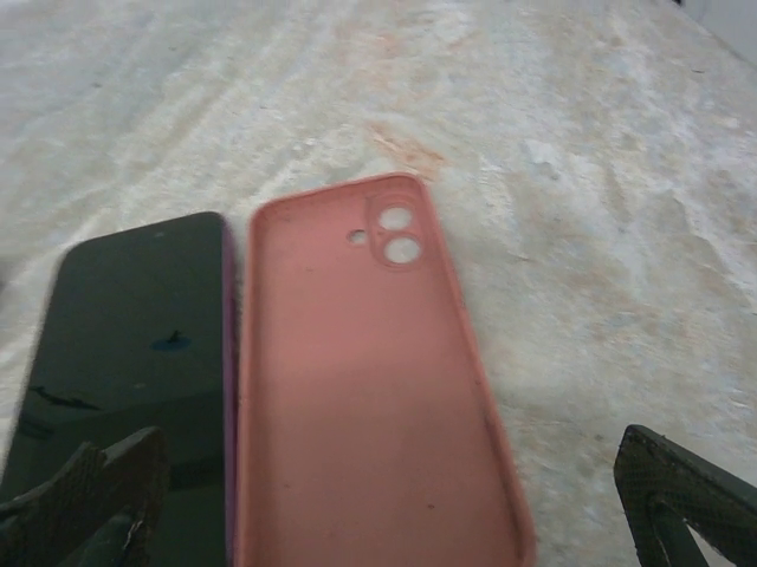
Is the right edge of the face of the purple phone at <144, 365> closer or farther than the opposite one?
closer

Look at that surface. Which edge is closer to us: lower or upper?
lower

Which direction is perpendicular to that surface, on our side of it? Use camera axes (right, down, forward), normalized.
(-0.13, -0.58, -0.81)

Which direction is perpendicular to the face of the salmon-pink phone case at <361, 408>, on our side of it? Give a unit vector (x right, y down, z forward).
(-0.10, -0.59, -0.80)

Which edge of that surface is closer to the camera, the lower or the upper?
lower

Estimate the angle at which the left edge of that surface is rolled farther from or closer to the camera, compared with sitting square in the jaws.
farther by 4°

